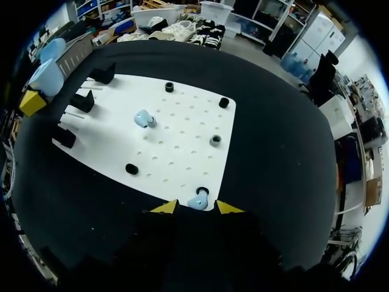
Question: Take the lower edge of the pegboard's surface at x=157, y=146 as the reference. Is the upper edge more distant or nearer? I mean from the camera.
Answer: more distant

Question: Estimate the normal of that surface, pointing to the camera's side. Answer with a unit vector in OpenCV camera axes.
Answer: x=0.12, y=-0.32, z=-0.94

